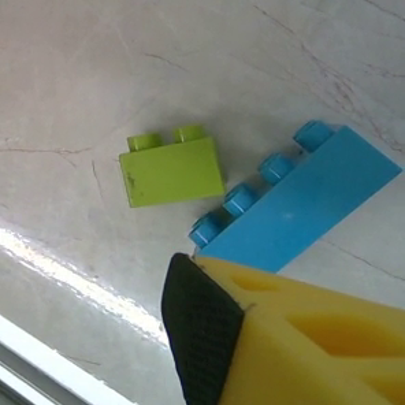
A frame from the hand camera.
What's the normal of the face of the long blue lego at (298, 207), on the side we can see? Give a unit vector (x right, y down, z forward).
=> (-0.05, 0.14, -0.99)
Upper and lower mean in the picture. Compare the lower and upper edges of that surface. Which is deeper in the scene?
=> lower
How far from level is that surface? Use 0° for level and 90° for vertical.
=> 0°
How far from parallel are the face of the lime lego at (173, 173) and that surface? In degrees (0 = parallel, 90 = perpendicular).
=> 0°
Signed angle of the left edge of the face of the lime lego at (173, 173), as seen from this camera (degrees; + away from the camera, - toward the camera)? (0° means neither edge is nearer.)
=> 6
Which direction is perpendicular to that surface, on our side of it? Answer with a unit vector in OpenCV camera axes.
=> (-0.05, 0.13, -0.99)
